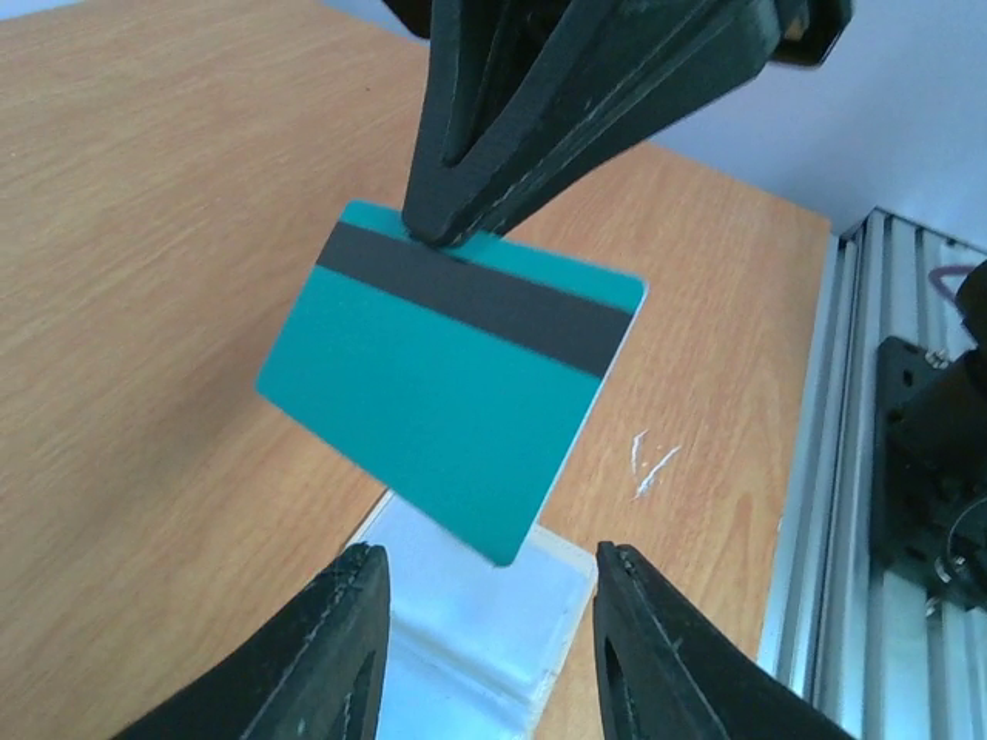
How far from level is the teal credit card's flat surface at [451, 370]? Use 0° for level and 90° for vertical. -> 46°
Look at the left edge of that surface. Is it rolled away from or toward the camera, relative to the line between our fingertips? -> away from the camera
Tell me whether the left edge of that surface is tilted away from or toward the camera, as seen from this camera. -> away from the camera
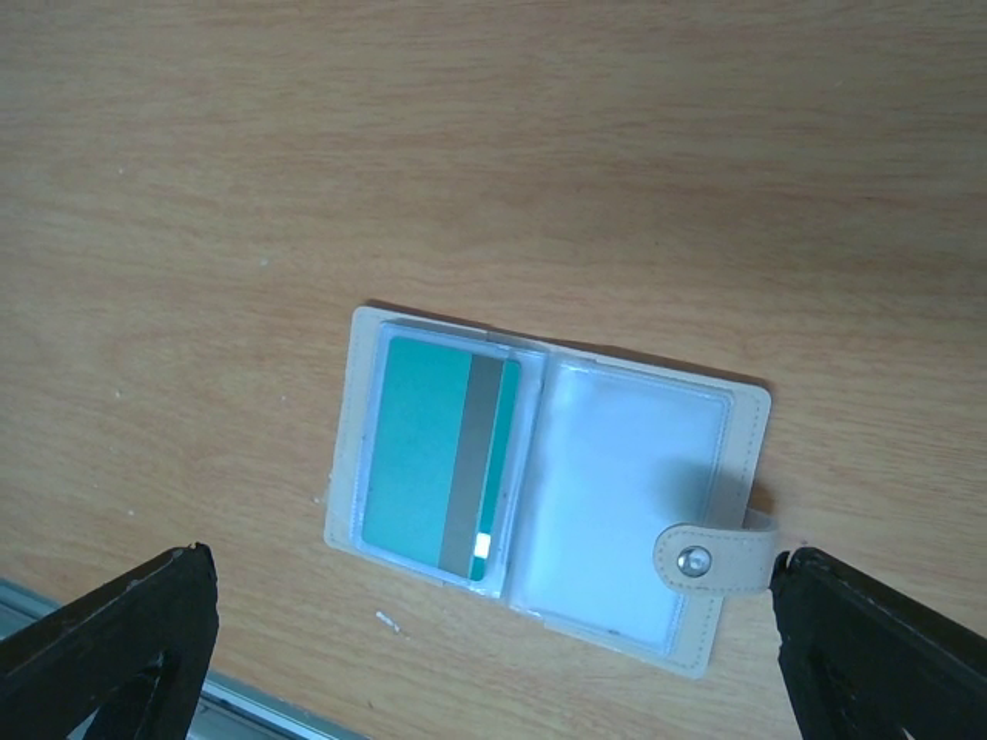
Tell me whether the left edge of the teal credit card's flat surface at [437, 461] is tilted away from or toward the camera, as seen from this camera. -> away from the camera
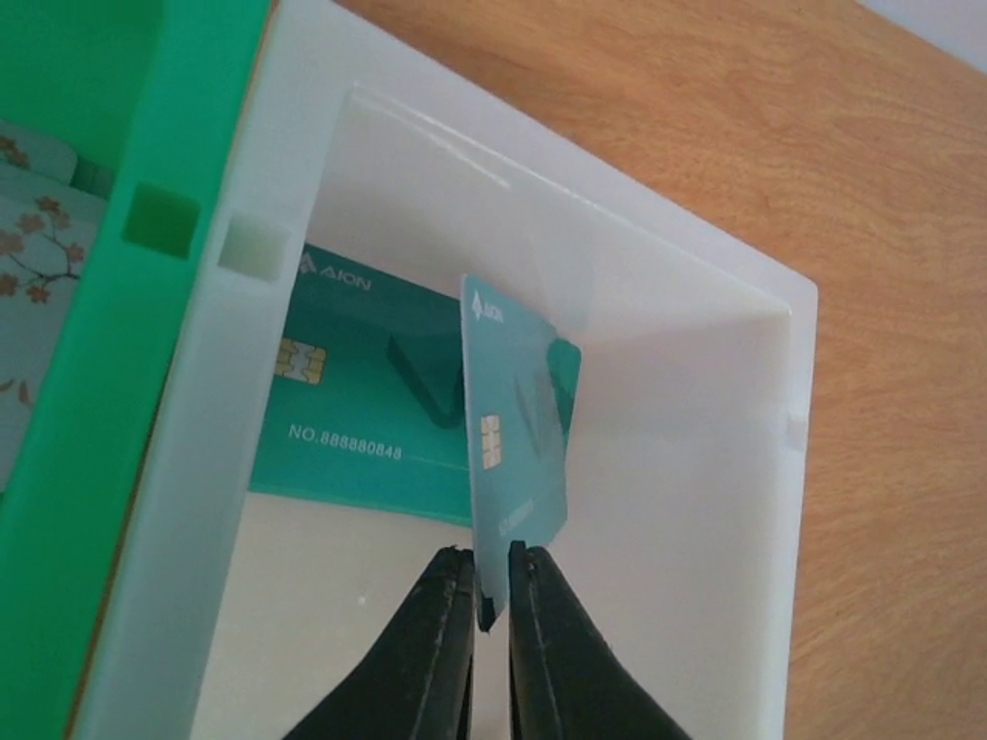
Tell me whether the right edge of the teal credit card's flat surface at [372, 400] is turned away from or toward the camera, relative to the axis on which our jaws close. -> away from the camera
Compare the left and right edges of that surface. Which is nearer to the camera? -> the left edge
